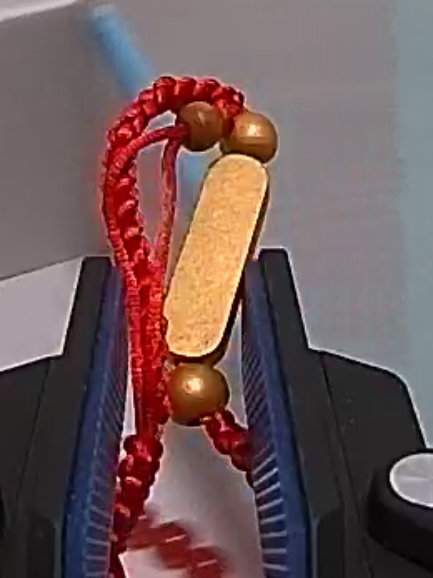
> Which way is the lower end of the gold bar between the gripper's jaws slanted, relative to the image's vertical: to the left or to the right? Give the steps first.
Ends: lower (186, 362); upper (240, 155)
Result: Left
